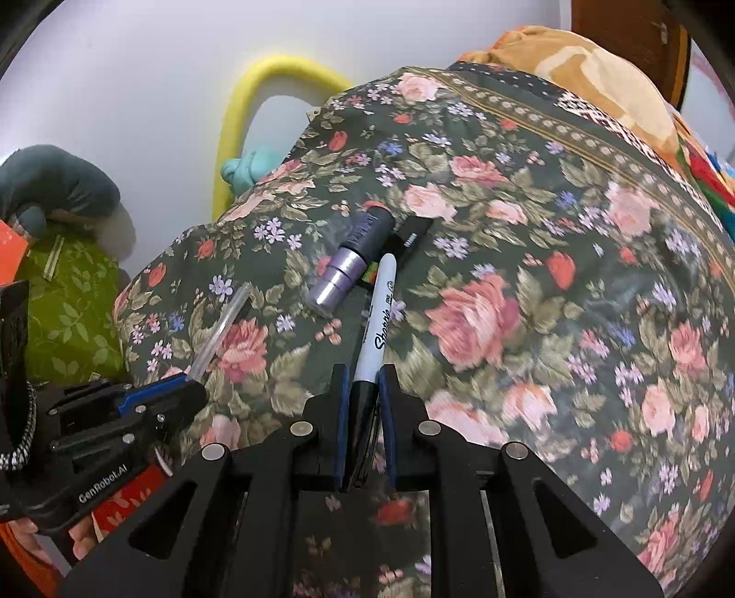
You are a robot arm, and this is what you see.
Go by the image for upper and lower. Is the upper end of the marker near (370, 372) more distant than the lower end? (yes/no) Yes
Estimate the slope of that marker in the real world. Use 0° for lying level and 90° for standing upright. 18 deg
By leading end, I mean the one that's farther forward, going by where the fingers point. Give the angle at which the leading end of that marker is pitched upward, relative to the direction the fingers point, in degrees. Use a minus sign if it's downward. 36
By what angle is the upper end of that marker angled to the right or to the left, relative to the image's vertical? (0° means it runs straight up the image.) Right by 9 deg
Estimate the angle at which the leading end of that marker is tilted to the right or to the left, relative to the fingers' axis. Right by 11 deg
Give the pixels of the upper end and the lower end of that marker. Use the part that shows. (387, 253) and (350, 490)
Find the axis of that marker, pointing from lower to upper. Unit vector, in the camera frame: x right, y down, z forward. x=0.14, y=-0.75, z=0.65
